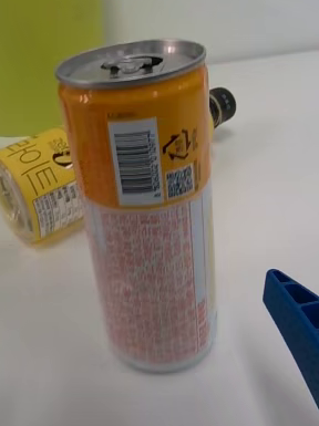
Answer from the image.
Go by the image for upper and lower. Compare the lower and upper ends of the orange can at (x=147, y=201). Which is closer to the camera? upper
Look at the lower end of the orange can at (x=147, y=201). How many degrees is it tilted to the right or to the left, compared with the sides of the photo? 5 degrees right
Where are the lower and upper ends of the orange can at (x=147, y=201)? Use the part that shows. (x=163, y=370) and (x=132, y=42)
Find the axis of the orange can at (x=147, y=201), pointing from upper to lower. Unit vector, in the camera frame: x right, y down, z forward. [0.06, 0.82, 0.57]
